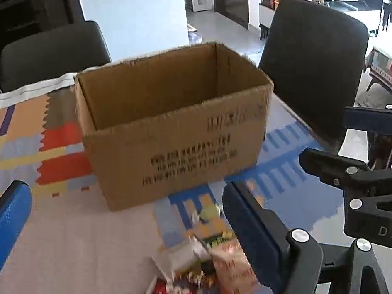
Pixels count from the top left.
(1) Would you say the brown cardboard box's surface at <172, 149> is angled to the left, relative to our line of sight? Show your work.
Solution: Normal (right, down, forward): [0.38, 0.67, -0.64]
Result: No.
